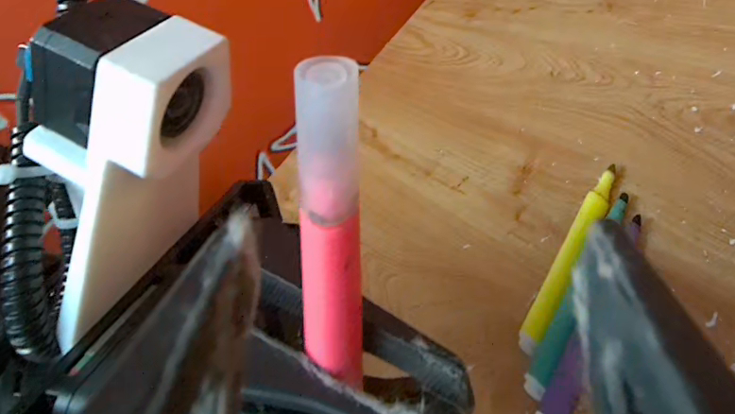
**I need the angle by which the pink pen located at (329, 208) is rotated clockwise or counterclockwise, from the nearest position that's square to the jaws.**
0°.

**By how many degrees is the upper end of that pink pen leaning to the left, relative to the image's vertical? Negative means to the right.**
2

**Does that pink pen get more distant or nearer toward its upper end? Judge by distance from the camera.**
Nearer.

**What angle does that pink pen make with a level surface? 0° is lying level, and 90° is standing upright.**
56°.

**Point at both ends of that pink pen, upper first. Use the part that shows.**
(324, 56) and (334, 391)

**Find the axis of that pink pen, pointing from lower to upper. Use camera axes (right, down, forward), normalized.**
[-0.03, -0.78, -0.62]

